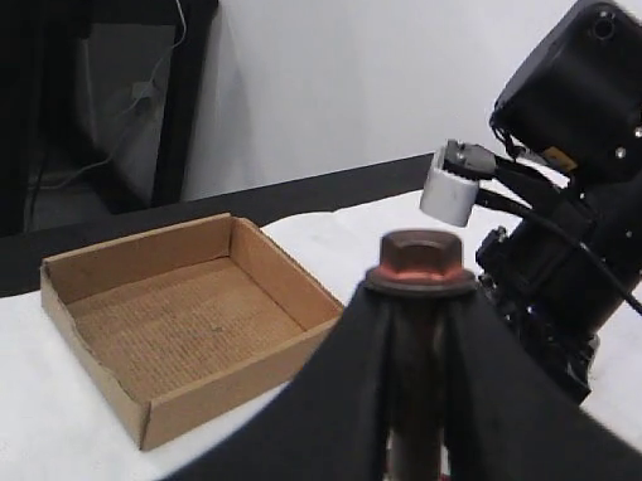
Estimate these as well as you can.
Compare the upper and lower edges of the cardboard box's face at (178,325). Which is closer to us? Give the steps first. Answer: Normal (right, down, forward): (0.20, -0.81, -0.55)
Result: the lower edge
